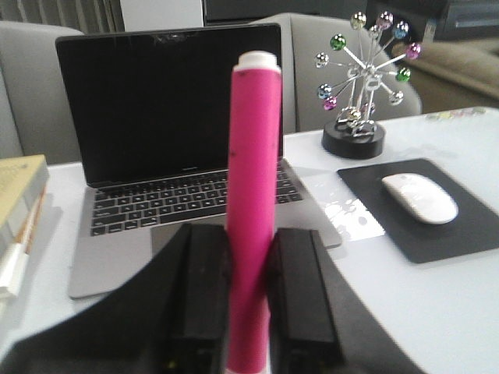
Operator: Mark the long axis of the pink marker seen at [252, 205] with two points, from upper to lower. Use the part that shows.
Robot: [258, 51] and [247, 373]
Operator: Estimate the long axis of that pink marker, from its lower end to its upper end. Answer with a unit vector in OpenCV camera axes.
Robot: (0.03, -0.99, -0.16)
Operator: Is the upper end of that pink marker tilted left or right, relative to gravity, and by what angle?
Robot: 0°
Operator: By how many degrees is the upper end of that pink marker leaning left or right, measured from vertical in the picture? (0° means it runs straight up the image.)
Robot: Right by 2°
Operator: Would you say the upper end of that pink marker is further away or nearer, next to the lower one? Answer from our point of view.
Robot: Nearer
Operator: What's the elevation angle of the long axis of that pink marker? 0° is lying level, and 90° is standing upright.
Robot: 65°
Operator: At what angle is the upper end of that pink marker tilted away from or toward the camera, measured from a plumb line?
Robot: Away from the camera by 25°
